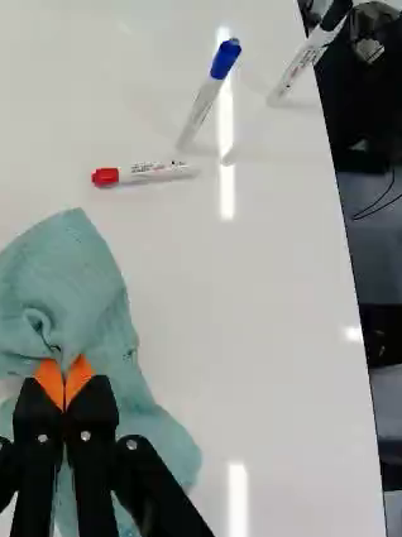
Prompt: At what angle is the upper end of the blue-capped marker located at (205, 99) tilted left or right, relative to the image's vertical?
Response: Right by 26°.

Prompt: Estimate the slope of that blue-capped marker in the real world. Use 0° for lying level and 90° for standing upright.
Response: 89°.

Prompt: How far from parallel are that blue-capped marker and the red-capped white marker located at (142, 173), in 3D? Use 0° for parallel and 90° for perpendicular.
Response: 89°.

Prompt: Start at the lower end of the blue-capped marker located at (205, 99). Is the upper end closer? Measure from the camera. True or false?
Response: True.

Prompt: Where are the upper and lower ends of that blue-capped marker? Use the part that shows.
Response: (234, 38) and (180, 150)

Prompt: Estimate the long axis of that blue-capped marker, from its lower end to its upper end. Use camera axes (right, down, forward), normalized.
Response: (0.37, -0.33, -0.87)

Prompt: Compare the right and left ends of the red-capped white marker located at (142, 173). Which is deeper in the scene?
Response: The right end.

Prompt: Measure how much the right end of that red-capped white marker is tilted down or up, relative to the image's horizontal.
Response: Up by 7°.

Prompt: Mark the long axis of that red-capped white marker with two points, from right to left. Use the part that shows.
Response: (198, 166) and (91, 179)

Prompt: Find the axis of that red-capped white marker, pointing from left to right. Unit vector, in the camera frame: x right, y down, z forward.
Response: (0.90, -0.09, 0.43)

